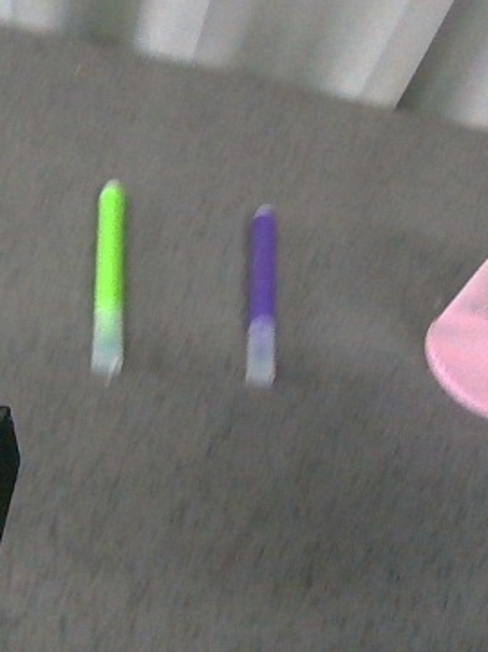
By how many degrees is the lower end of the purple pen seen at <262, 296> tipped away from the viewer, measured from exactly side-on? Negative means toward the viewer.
-42
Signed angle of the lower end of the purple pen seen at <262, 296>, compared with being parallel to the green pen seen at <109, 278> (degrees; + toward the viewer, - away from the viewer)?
2
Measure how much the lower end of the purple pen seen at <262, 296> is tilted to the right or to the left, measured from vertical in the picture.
1 degree left.
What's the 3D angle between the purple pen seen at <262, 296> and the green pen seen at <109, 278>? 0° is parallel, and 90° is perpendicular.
8 degrees.
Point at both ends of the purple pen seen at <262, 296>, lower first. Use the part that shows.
<260, 385> and <264, 206>
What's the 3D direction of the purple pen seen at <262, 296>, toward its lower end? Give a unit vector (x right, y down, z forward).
(-0.03, 0.78, -0.63)
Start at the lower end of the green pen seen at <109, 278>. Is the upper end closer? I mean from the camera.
Nope.
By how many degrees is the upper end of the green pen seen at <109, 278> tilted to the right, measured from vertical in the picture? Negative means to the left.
2
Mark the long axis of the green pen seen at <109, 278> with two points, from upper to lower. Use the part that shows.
<111, 181> and <106, 376>
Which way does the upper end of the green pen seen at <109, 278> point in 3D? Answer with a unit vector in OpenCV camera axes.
(-0.10, -0.80, 0.60)
